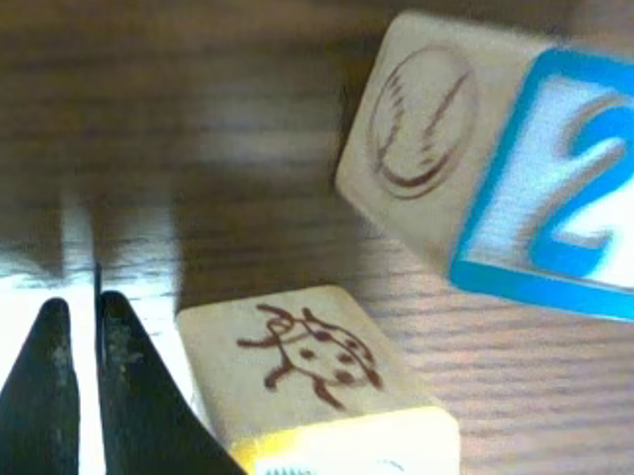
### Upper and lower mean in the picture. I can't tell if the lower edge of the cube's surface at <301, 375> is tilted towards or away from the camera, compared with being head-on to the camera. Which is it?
towards

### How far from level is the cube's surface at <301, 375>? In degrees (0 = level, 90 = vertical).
90°

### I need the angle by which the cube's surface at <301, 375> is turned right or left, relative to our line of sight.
0°

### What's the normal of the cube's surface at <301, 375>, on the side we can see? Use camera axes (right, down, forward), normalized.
x=-0.01, y=-0.89, z=-0.46

